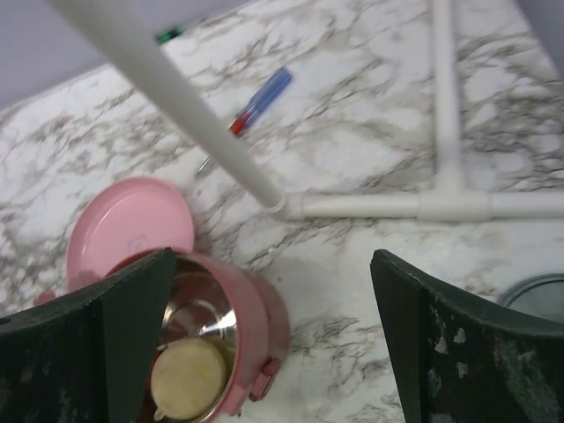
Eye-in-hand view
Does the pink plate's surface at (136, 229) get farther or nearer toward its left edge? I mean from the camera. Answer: Farther.
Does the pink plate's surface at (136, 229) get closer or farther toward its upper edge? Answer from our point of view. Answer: Farther.
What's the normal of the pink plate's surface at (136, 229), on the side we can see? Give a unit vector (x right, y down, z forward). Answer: (-0.27, -0.23, -0.93)
